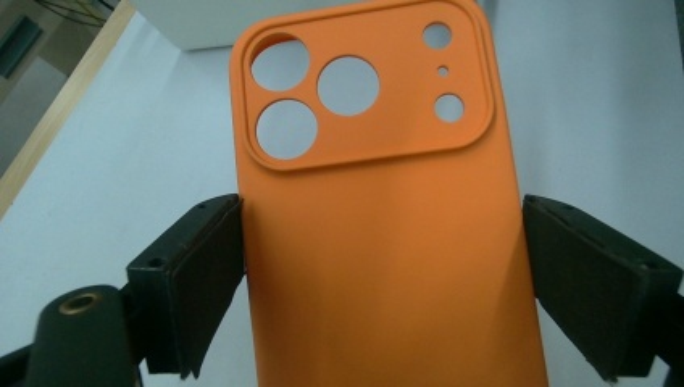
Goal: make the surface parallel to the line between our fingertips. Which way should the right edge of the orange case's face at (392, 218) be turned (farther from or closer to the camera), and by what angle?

turn it farther from the camera by 4 degrees

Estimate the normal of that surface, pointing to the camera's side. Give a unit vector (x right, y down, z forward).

x=-0.07, y=-0.06, z=-1.00

